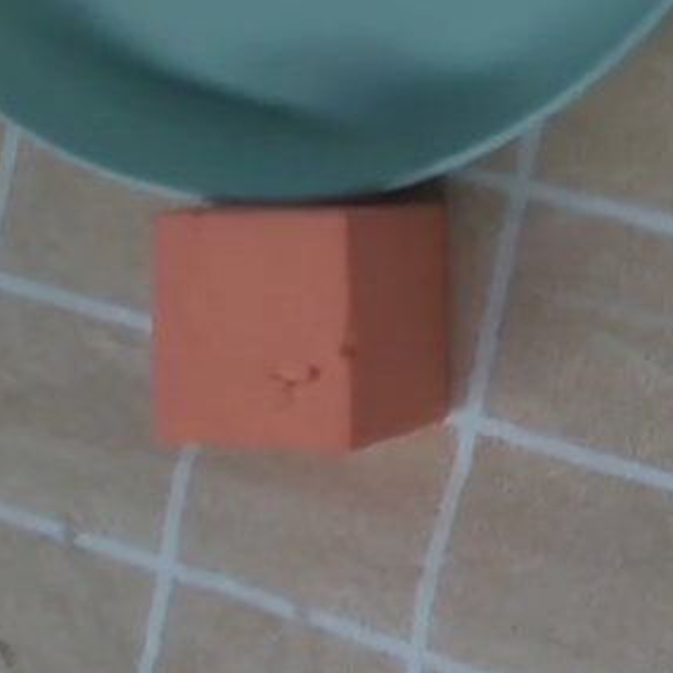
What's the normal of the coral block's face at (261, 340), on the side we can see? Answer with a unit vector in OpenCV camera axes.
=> (-0.44, 0.11, -0.89)
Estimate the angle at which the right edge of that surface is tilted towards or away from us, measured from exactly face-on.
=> Towards us by 28 degrees.
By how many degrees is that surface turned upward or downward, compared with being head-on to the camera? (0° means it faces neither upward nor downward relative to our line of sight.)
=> Downward by 7 degrees.
